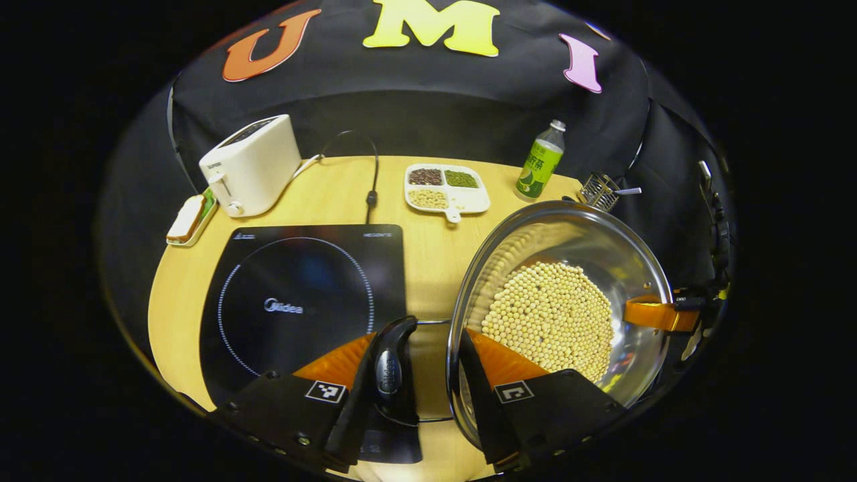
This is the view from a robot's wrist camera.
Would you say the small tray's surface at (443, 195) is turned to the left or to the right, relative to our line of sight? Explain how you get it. Normal (right, down, forward): (0.09, -0.59, -0.80)
Result: right
